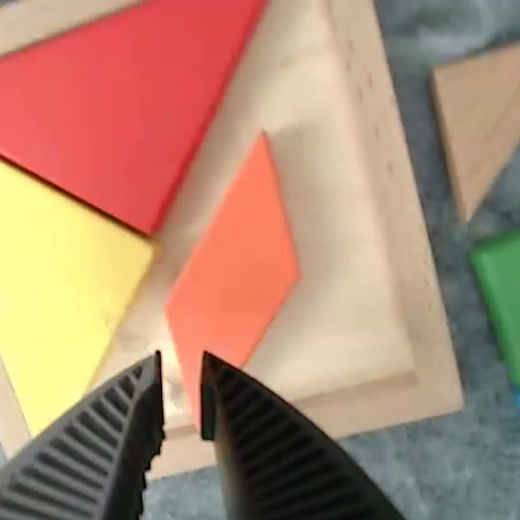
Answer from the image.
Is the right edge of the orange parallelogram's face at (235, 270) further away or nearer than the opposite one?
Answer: Nearer
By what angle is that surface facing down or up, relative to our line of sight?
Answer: Down by 9 degrees
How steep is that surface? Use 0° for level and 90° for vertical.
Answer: 3 degrees
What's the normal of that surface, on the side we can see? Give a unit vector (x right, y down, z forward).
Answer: x=-0.10, y=0.14, z=-0.99
